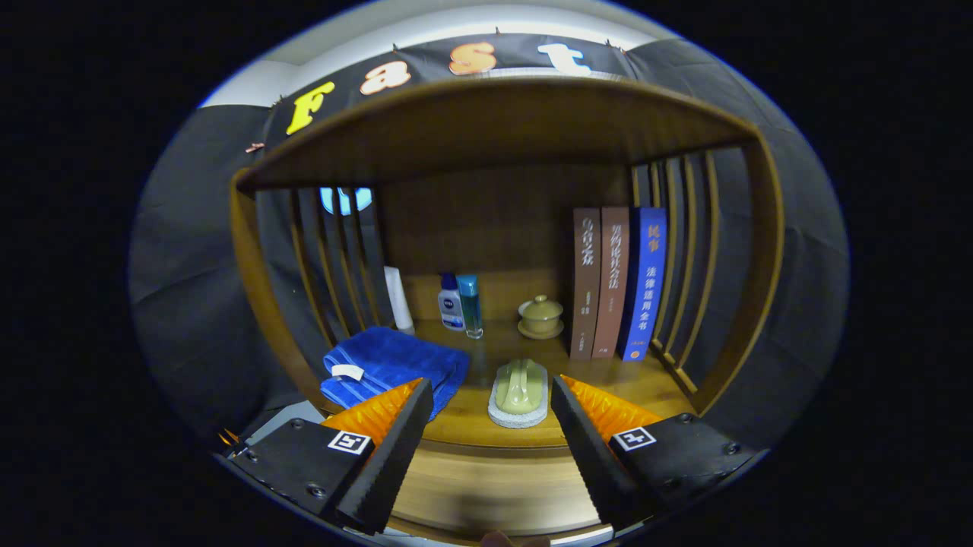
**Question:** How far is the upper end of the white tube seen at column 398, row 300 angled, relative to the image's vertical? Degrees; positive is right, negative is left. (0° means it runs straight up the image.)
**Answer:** -14

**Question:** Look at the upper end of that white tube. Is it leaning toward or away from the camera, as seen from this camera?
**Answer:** Toward the camera.

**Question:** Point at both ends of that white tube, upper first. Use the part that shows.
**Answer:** column 389, row 265 and column 407, row 335

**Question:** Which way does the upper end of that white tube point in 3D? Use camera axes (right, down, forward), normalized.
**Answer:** [-0.08, -0.96, -0.28]

